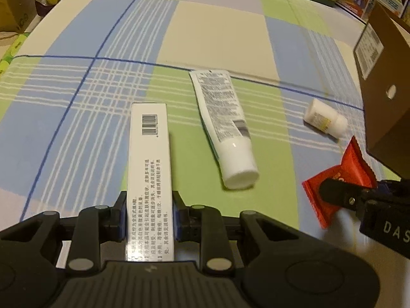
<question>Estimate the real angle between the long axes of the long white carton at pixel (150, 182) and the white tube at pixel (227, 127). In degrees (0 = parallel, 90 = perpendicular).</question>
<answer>13 degrees</answer>
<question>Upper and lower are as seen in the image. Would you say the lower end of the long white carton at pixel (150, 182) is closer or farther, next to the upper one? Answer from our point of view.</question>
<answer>closer</answer>
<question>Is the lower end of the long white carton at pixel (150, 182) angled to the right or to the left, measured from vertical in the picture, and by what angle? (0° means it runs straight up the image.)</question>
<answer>0 degrees</answer>
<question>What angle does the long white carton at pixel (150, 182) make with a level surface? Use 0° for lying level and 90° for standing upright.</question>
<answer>1 degree</answer>
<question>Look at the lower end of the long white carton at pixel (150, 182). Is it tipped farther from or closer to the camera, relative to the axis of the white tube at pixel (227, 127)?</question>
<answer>farther from the camera</answer>
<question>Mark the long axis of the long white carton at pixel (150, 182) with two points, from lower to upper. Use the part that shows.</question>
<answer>(150, 262) and (151, 102)</answer>
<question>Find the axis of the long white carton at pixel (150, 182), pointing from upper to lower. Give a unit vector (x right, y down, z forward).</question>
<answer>(0.11, 0.88, -0.46)</answer>
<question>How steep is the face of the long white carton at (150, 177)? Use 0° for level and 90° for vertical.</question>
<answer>1 degree</answer>
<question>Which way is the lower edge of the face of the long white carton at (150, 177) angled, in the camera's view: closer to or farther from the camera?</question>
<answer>closer to the camera</answer>
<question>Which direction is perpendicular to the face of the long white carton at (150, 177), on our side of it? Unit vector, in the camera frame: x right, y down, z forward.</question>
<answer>(0.20, -0.48, -0.86)</answer>
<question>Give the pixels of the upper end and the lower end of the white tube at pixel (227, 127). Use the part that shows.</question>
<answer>(207, 65) and (243, 189)</answer>
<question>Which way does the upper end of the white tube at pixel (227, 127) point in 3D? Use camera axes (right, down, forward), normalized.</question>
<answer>(-0.12, -0.75, 0.65)</answer>
